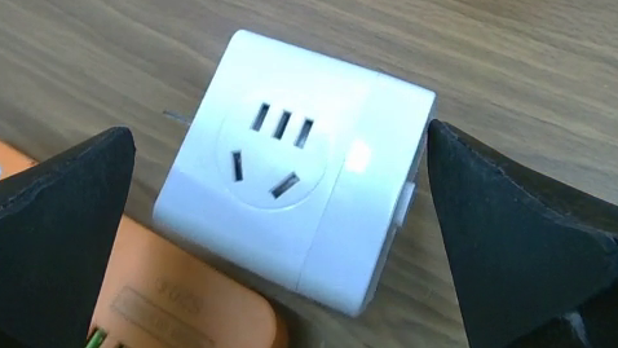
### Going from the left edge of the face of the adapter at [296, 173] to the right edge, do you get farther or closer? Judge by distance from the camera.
Closer.

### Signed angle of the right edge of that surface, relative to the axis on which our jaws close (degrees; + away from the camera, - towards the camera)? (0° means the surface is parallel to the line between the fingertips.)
-13

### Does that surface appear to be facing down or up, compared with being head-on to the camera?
Up.

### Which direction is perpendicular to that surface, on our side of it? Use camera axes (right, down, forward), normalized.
(-0.21, -0.15, -0.97)

